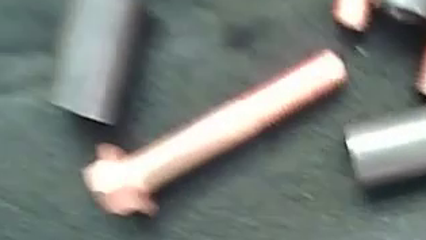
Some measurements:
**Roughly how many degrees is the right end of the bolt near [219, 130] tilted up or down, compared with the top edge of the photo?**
29 degrees up

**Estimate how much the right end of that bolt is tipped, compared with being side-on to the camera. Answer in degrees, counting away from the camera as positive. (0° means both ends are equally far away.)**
-6

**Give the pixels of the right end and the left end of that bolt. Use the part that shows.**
[342, 61] and [94, 200]

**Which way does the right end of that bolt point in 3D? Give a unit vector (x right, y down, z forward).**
(0.86, -0.49, -0.10)

